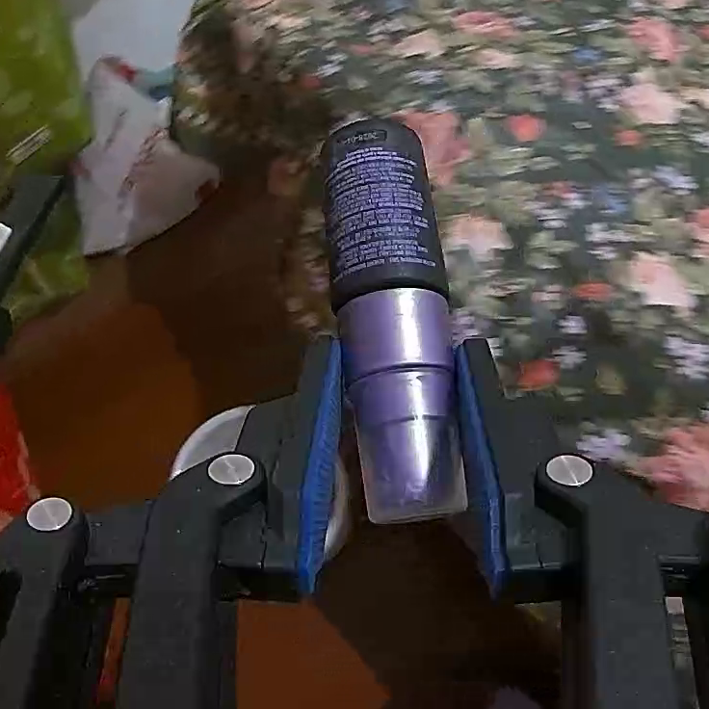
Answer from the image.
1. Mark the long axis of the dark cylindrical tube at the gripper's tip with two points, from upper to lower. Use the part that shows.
(369, 119) and (421, 519)
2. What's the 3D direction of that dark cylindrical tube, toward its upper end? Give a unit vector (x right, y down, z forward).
(-0.09, -0.95, 0.30)
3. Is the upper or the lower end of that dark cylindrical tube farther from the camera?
Upper.
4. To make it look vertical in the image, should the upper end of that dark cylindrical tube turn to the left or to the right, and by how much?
Turn it right by 7°.
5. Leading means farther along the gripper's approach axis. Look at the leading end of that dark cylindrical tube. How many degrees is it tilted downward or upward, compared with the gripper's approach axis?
Up by 44°.
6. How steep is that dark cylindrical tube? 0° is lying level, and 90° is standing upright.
8°.
